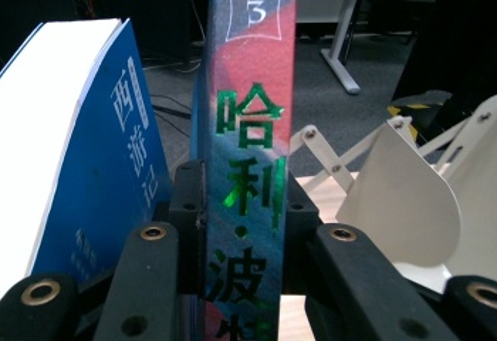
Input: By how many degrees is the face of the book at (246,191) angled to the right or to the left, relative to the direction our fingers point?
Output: Left by 3 degrees.
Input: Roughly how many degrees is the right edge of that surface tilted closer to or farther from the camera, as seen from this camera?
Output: Farther by 5 degrees.
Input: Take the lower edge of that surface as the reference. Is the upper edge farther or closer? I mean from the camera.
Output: Closer.
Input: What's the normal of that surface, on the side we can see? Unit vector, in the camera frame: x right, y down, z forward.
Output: [0.10, 0.12, -0.99]
